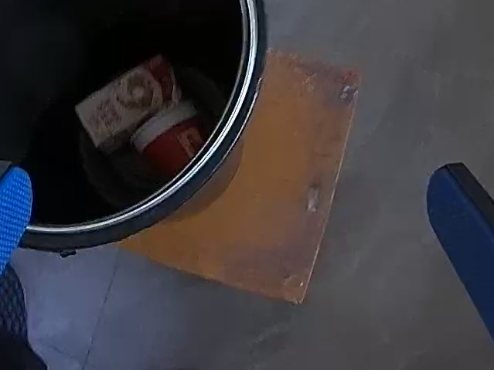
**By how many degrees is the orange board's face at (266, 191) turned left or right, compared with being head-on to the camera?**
0 degrees

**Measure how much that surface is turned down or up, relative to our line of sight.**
7 degrees up

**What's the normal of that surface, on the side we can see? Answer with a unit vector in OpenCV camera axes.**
x=-0.05, y=-0.13, z=-0.99

